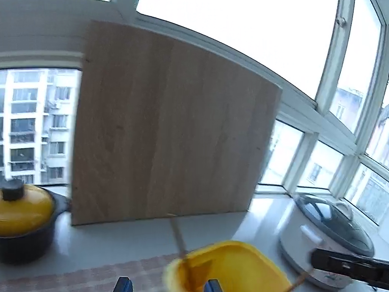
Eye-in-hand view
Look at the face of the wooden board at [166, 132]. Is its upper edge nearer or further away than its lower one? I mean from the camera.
Nearer.
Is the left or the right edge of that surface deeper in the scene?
The right edge.
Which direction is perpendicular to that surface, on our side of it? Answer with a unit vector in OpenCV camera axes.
x=0.57, y=0.23, z=-0.79
